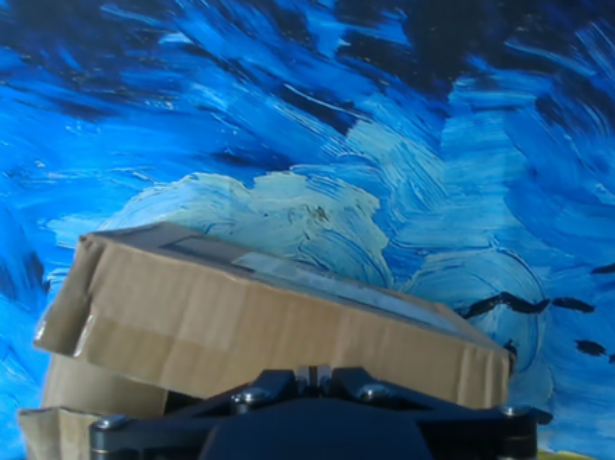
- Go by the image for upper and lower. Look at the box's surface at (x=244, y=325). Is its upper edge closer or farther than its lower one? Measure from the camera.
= Farther.
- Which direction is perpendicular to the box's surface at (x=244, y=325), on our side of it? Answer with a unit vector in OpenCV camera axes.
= [0.11, -0.42, -0.90]
